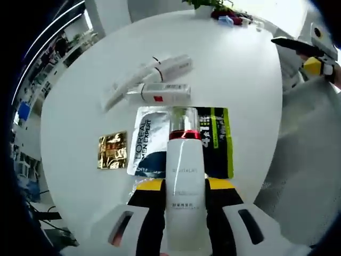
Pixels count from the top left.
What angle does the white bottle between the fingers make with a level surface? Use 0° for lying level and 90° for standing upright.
13 degrees.

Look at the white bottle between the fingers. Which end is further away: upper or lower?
The upper end.

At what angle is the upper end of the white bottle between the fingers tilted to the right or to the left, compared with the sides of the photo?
0 degrees.

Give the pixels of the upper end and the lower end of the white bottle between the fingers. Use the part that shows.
[184, 107] and [184, 250]

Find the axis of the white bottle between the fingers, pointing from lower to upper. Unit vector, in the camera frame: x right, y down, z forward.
[0.07, -0.81, 0.58]

